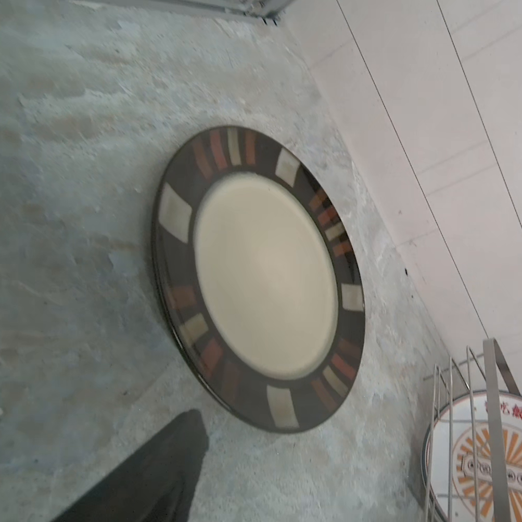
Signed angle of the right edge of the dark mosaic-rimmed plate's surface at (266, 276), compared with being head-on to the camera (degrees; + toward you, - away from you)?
-49

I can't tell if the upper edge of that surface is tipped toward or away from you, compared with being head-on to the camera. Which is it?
Away.

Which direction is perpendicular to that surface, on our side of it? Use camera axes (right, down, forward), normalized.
(0.72, -0.28, -0.63)

